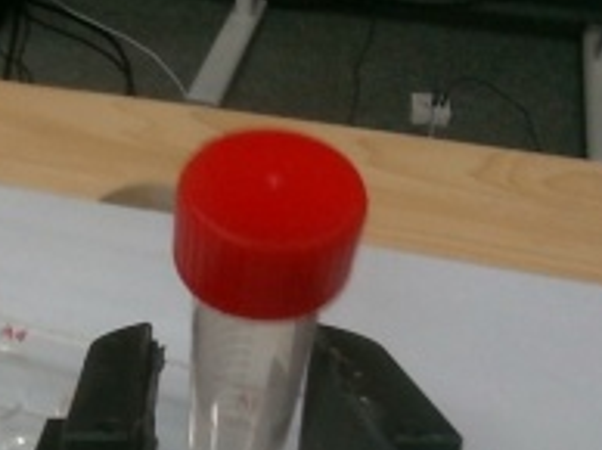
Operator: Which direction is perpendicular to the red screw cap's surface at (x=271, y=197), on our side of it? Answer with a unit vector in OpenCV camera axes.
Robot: [0.13, -0.68, -0.72]
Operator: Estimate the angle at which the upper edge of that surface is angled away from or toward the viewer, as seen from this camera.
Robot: Away by 46°.
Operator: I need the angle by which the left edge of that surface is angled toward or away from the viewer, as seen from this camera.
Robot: Toward by 8°.
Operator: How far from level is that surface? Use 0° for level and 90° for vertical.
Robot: 4°.
